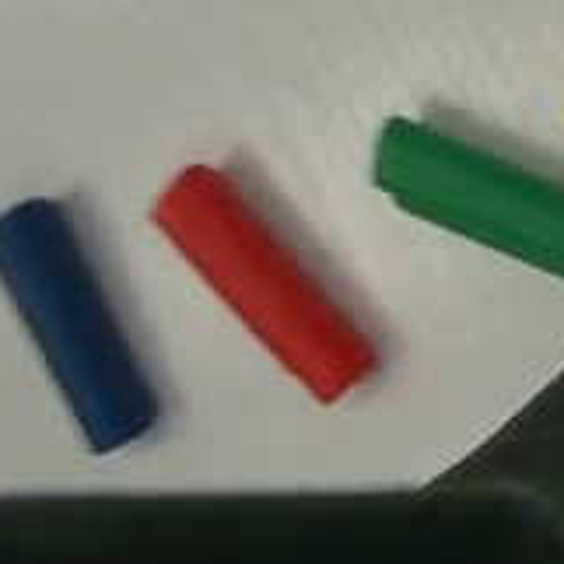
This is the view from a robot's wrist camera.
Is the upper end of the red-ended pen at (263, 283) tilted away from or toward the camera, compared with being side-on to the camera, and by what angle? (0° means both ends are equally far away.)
4 degrees away from the camera

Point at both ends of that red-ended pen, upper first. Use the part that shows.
(171, 181) and (354, 382)

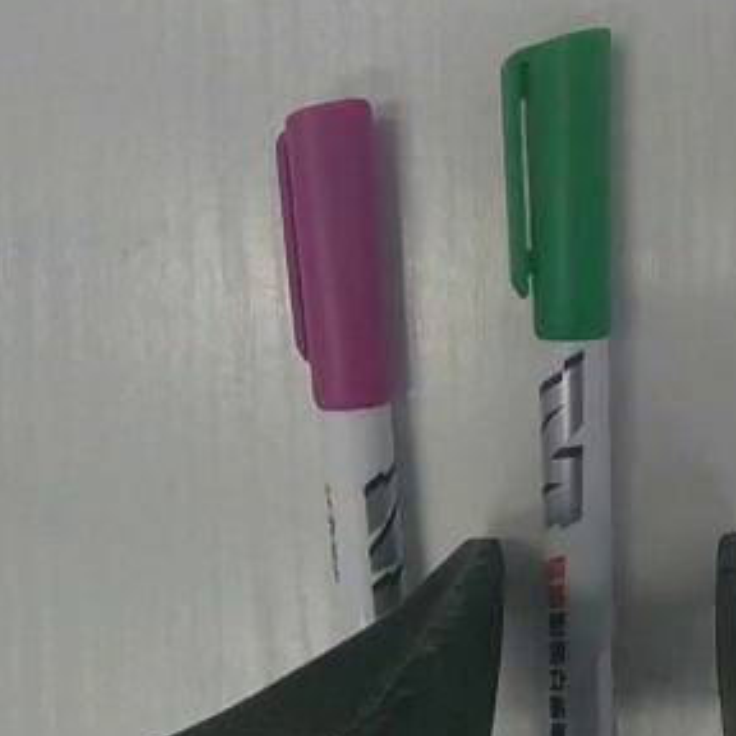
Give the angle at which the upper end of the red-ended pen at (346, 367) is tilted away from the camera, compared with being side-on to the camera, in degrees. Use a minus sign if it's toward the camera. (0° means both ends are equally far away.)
-9

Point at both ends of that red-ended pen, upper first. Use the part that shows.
(318, 101) and (374, 627)

